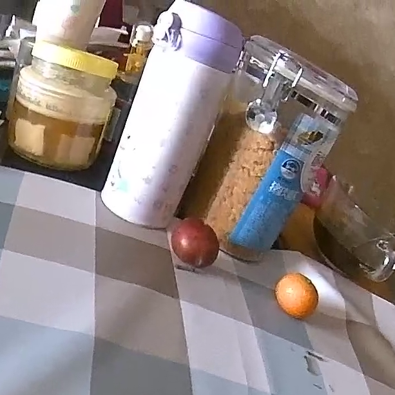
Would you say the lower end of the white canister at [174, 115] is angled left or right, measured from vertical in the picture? left
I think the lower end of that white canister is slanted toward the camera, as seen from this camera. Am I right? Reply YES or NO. NO
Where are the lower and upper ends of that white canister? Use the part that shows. [130, 221] and [213, 11]
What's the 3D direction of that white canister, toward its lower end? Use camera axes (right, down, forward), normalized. x=-0.43, y=0.83, z=0.34
